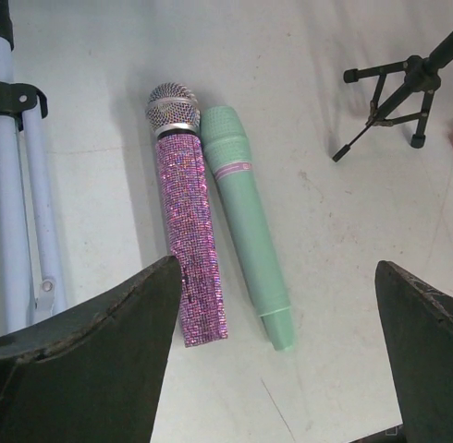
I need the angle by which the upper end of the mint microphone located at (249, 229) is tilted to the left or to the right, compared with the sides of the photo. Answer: to the left by 16°
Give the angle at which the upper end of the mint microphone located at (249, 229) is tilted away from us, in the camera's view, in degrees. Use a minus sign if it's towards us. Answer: 8
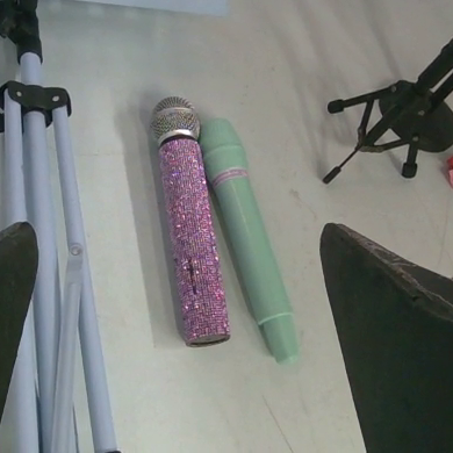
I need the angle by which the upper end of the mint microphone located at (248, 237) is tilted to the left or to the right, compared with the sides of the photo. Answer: to the left by 18°
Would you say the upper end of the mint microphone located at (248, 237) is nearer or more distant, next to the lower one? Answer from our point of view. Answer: more distant
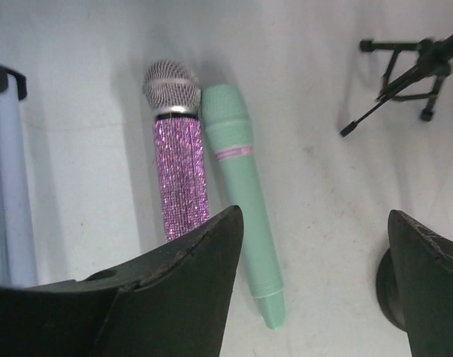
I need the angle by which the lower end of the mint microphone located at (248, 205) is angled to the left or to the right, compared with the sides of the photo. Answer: to the right by 13°
